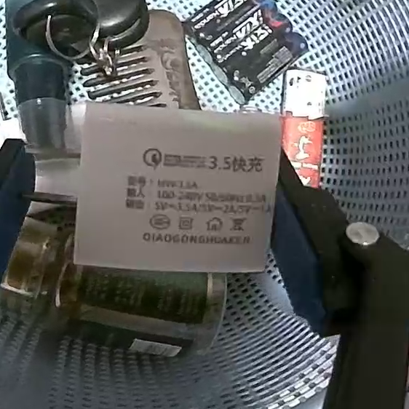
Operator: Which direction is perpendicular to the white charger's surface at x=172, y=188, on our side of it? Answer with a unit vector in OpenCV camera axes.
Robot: (0.18, 0.15, -0.97)
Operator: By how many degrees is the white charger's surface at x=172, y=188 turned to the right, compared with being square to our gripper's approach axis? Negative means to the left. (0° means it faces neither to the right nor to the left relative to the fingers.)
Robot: 2
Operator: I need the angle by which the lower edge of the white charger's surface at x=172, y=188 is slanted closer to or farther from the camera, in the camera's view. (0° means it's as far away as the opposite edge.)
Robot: 7° farther.
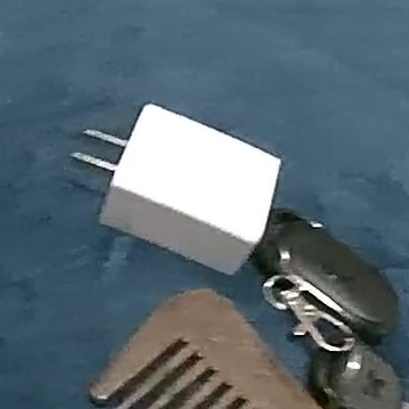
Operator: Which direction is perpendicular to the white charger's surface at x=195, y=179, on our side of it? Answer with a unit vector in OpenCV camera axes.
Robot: (0.31, -0.56, -0.76)
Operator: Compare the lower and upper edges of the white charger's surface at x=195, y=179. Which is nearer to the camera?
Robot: Lower.
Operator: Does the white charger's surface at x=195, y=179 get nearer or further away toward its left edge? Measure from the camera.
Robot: Nearer.
